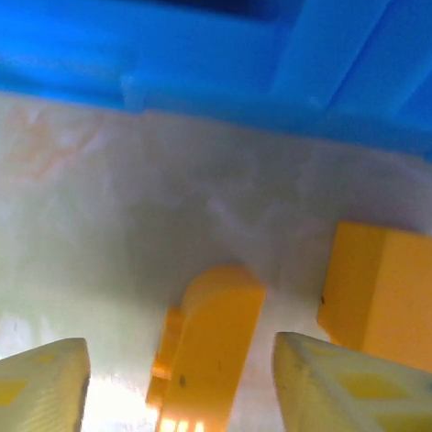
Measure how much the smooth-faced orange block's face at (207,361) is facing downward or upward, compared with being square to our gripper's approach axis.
18 degrees upward.
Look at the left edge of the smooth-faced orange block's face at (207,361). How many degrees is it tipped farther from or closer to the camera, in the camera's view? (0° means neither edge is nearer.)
6 degrees closer to the camera.
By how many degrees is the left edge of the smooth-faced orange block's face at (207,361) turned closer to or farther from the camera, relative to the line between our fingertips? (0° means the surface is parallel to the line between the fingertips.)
1 degree closer to the camera.
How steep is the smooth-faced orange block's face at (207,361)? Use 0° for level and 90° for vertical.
4 degrees.
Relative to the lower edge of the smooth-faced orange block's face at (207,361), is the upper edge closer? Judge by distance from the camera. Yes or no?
Yes.
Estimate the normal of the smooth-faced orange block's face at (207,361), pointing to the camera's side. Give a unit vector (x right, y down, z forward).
[0.13, 0.13, -0.98]
